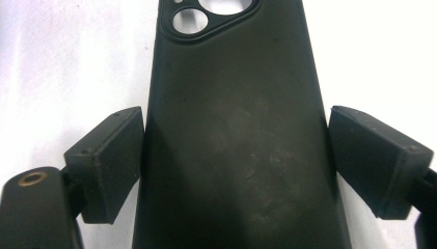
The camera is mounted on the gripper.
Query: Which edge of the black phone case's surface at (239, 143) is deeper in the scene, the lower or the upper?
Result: the upper edge
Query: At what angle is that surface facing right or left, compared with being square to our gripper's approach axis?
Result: 2° left
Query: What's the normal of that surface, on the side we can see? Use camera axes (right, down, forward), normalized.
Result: (-0.02, -0.30, -0.95)
